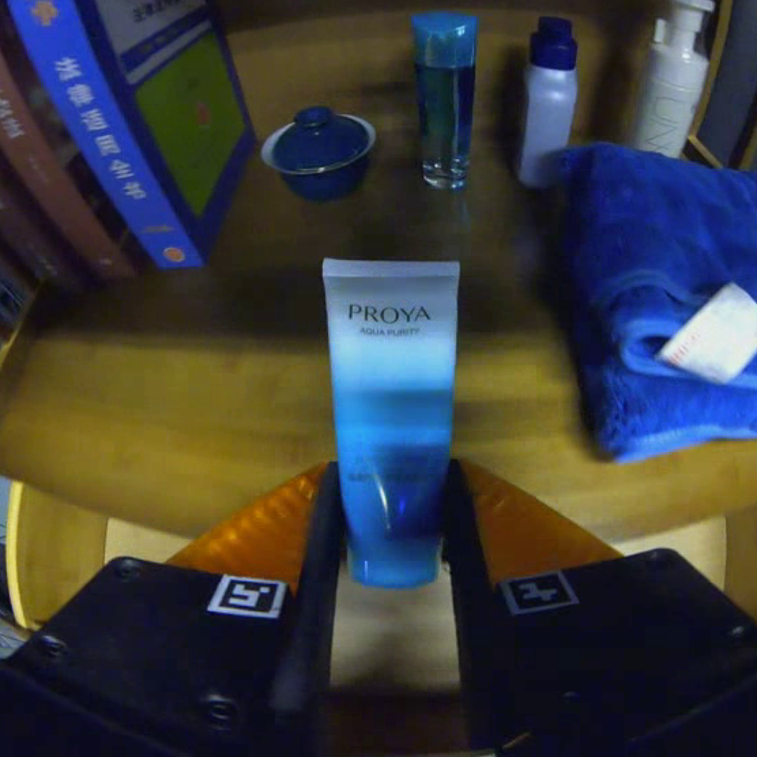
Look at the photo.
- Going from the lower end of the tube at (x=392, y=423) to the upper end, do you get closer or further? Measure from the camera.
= closer
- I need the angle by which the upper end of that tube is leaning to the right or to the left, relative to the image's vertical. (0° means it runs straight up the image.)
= 2 degrees left
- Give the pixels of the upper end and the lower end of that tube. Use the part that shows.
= (x=386, y=257) and (x=399, y=586)
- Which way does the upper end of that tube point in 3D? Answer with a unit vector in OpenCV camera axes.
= (-0.04, -0.95, -0.32)
